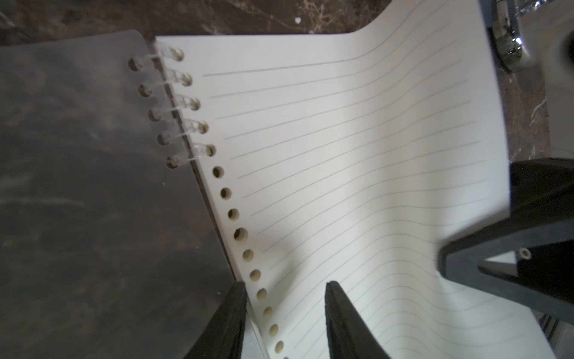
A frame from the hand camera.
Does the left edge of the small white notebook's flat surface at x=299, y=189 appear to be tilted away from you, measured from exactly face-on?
No.
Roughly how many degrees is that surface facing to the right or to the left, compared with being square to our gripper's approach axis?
To the right by 22°.
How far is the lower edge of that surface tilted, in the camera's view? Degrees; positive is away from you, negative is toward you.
5
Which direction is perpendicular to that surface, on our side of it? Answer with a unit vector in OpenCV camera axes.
x=0.35, y=0.04, z=-0.93
